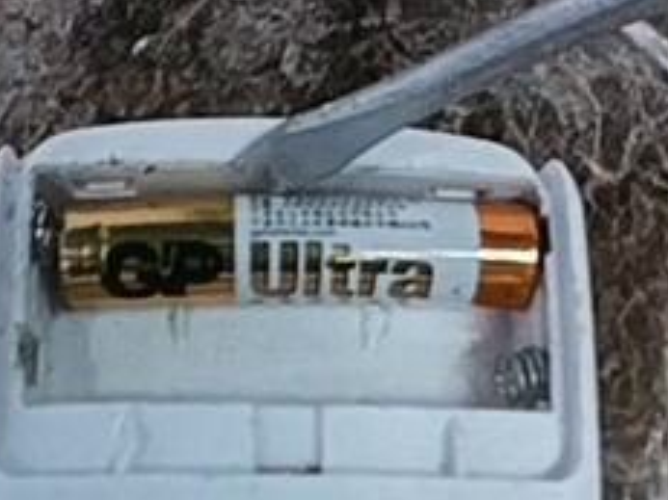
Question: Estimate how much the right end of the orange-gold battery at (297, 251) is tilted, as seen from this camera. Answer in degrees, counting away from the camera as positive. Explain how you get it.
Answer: Ends: right (544, 258); left (50, 260)
Axis, left to right (right, down, forward): (1.00, 0.00, 0.09)
Result: 3

